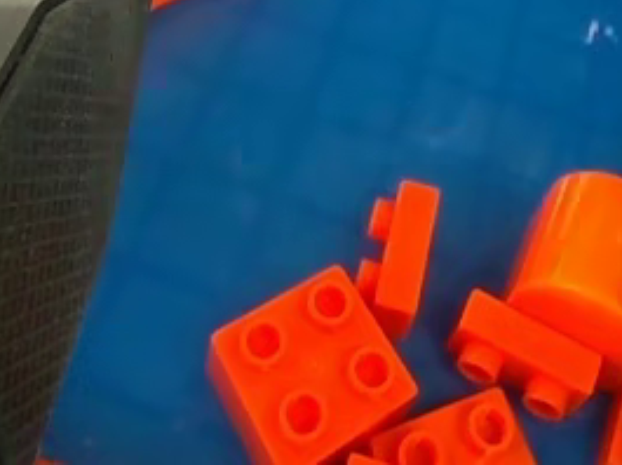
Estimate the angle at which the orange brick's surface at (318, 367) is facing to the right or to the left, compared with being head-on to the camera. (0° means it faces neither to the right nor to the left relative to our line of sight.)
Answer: 6° right.
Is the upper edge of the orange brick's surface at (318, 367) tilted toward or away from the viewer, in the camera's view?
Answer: Away.
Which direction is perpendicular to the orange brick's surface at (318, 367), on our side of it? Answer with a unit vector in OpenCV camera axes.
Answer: [0.09, -0.43, -0.90]
